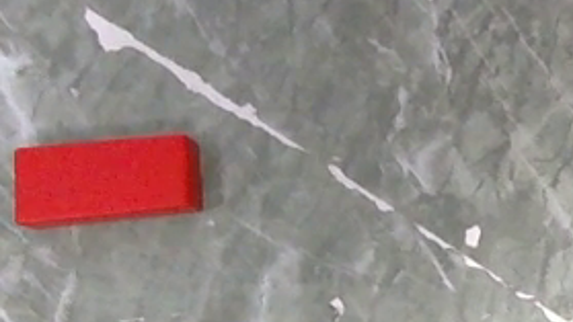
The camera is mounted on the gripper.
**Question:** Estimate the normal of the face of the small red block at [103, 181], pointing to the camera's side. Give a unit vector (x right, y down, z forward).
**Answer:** (-0.22, -0.19, -0.96)

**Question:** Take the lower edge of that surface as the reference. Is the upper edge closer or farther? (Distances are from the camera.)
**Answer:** farther

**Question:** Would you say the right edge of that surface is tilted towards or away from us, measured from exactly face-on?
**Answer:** towards

